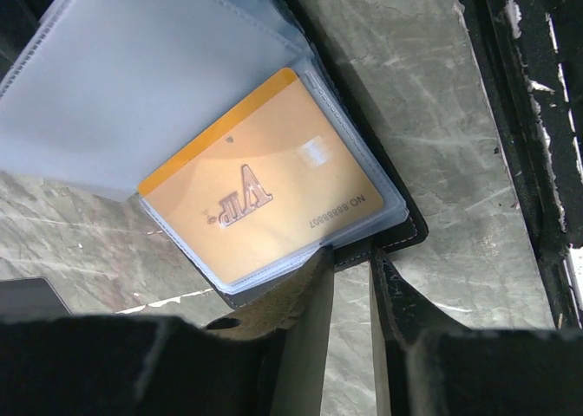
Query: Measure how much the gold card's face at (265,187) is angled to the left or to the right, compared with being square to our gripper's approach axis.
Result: 11° to the left
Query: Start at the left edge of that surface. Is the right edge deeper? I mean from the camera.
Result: No
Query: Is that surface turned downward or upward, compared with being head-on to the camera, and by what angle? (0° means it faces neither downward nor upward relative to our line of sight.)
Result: 27° downward
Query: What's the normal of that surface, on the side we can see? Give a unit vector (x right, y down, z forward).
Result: (-0.35, 0.47, -0.81)
